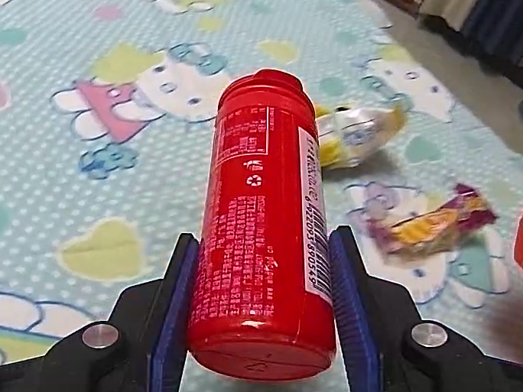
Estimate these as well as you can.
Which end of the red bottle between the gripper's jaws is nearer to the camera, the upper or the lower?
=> lower
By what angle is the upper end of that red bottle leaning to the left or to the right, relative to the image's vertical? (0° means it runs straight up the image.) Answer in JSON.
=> {"direction": "right", "degrees": 3}
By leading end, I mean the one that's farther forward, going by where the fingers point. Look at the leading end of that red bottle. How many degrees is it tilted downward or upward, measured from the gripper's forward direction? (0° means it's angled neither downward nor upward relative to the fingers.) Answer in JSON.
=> {"direction": "up", "degrees": 25}
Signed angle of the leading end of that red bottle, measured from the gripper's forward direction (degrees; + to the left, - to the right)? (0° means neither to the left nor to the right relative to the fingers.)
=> -3
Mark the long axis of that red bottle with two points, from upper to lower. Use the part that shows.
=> column 271, row 69 and column 256, row 382
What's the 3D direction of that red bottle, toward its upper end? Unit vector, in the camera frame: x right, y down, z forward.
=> [0.04, -0.74, 0.67]
